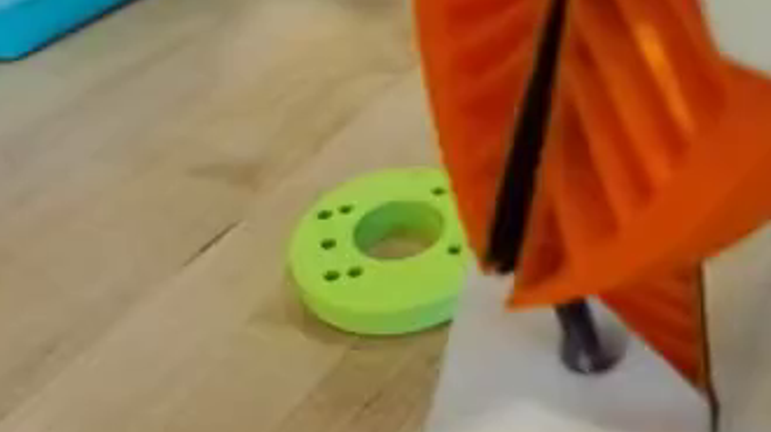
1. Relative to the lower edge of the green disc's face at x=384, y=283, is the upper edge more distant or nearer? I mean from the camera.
More distant.
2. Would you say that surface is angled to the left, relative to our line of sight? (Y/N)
Y
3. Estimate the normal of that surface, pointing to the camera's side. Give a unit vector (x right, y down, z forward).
x=-0.16, y=-0.73, z=-0.67
